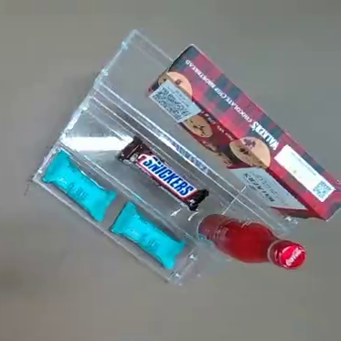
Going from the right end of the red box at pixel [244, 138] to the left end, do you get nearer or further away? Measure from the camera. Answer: nearer
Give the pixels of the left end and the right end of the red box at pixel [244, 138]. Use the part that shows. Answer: [170, 65] and [327, 219]
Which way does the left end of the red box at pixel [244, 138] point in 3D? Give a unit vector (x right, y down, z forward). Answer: (-0.69, -0.69, -0.22)
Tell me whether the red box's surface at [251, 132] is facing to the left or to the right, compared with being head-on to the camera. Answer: to the right
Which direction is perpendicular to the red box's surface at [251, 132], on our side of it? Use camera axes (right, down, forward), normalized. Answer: (0.31, -0.03, -0.95)
